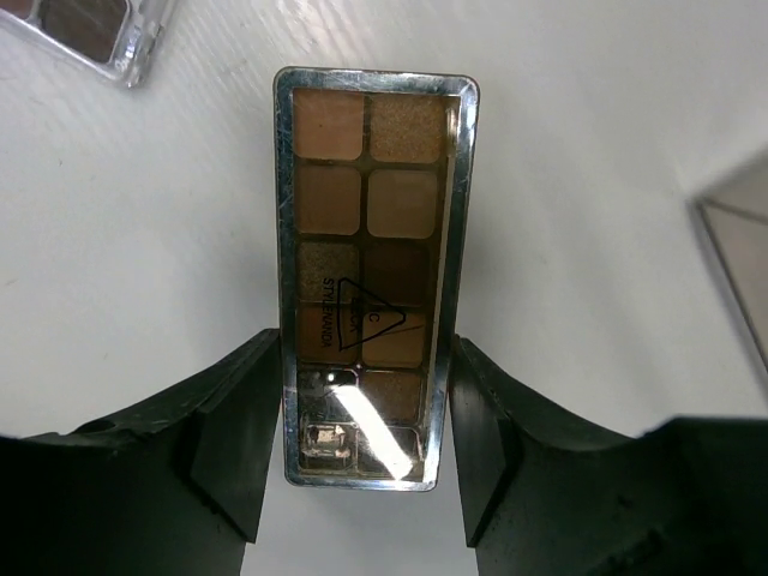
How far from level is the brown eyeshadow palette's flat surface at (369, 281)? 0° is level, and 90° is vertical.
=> 5 degrees
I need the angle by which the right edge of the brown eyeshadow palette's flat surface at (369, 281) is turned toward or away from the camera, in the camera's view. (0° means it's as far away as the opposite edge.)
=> toward by 2 degrees
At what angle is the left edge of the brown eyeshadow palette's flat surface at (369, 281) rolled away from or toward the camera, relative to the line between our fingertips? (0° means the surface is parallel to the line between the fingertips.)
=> 0 degrees
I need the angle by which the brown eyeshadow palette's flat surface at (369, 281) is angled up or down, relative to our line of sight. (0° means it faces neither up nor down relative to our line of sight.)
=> down by 18 degrees
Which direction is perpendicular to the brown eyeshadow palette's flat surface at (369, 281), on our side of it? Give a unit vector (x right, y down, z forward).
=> x=0.00, y=0.32, z=-0.95
